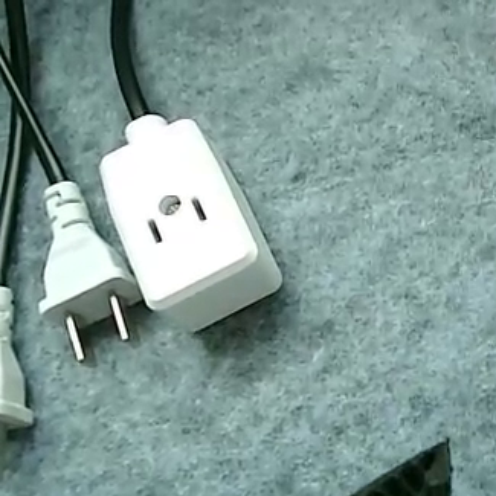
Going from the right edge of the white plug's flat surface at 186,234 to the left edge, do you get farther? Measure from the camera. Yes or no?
Yes

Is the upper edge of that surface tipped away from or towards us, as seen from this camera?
Away from us

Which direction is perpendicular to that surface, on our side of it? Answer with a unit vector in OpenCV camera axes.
(-0.39, -0.44, -0.81)

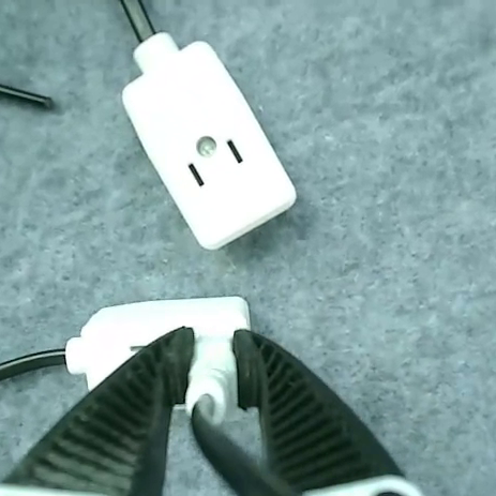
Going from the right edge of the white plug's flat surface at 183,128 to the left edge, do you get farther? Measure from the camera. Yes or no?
Yes

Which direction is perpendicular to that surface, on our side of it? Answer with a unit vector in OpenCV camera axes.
(-0.07, 0.35, -0.93)

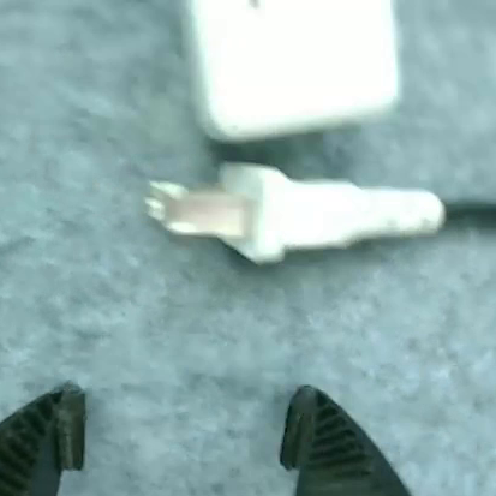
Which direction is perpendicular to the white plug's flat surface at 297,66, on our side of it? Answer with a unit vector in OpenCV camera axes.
(0.19, 0.21, -0.96)

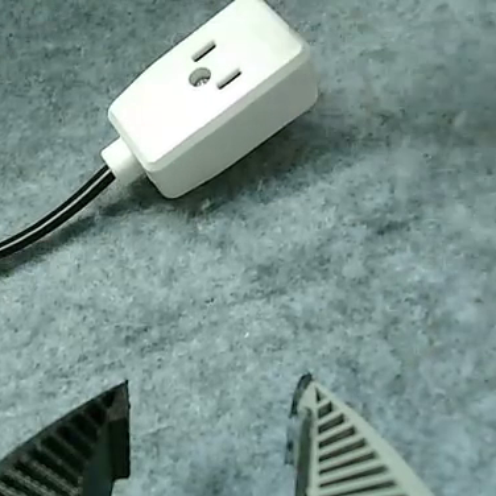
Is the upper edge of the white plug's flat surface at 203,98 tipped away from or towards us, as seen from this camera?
Away from us

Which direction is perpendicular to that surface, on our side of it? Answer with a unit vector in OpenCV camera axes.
(-0.21, -0.39, -0.90)

